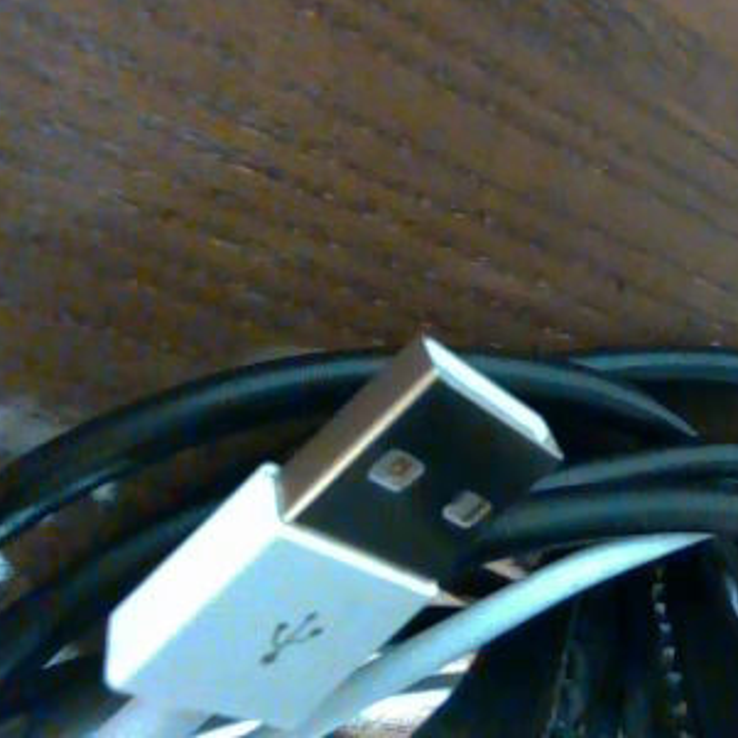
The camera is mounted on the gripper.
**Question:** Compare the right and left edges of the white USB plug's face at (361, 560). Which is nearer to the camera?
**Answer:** the left edge

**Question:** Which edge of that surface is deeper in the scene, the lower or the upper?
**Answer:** the lower edge

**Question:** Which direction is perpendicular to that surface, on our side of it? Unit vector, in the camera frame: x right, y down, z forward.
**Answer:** (0.13, 0.54, -0.83)

